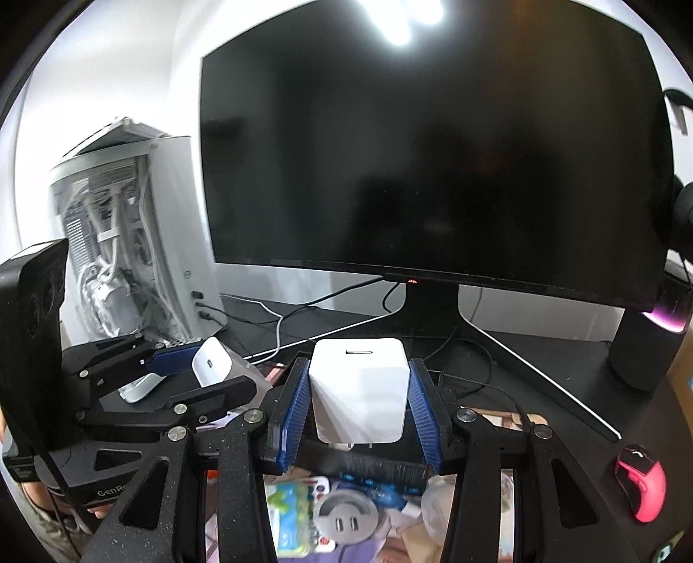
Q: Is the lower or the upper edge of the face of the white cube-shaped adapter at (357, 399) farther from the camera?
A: the lower edge
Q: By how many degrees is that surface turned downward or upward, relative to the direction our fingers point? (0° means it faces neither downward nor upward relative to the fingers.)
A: downward by 5 degrees
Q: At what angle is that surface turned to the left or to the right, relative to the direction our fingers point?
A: to the right by 1 degree
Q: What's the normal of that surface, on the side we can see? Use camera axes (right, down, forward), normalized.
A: [-0.03, 0.28, -0.96]
